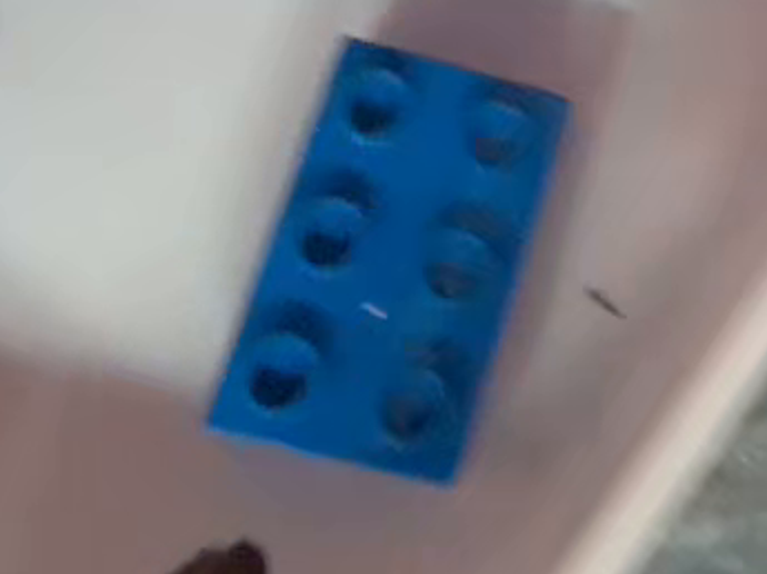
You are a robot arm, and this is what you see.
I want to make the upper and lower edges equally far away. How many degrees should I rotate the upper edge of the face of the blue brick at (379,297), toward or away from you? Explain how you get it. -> Normal (right, down, forward): x=-0.13, y=-0.04, z=-0.99
Result: Turn it 2 deg toward me.
